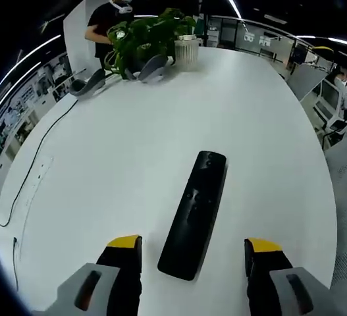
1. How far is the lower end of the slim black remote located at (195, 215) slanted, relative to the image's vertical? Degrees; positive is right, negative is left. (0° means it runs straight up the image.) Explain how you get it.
Ends: lower (175, 277); upper (213, 152)
Result: -17
